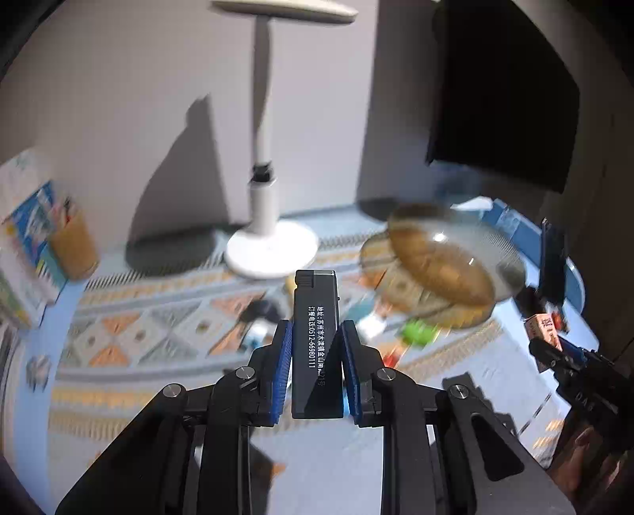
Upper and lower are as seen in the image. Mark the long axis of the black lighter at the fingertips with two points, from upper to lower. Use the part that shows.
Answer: [314, 269] and [318, 419]
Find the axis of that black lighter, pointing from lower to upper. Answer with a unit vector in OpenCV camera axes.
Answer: x=-0.03, y=-0.82, z=0.57
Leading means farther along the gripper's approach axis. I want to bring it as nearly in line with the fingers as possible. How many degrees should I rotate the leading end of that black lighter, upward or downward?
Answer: turn it down by 41 deg
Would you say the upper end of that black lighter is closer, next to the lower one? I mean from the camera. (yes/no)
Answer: no
